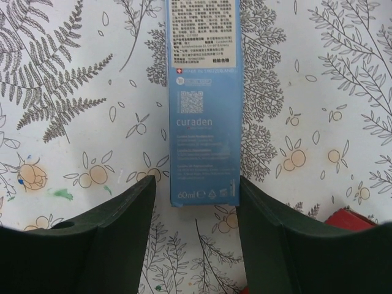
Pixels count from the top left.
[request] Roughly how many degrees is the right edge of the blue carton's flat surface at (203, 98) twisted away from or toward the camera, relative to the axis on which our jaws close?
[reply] Toward the camera by 2 deg
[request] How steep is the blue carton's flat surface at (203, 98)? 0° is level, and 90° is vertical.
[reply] 5 deg
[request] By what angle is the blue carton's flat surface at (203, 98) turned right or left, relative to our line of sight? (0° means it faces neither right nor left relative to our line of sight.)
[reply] Left by 1 deg
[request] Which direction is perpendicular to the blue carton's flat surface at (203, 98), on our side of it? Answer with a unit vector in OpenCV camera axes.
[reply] [-0.05, 0.00, -1.00]
